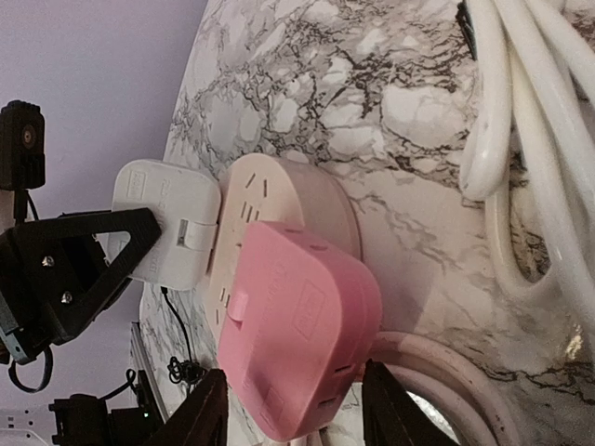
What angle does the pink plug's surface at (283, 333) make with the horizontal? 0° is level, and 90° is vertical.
2 deg.
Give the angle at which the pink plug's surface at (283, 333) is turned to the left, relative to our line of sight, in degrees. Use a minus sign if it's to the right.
53
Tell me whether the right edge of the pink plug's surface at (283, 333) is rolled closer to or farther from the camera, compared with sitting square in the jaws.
Closer to the camera.
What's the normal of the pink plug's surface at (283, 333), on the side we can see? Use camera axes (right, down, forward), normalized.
[-0.76, -0.10, -0.64]
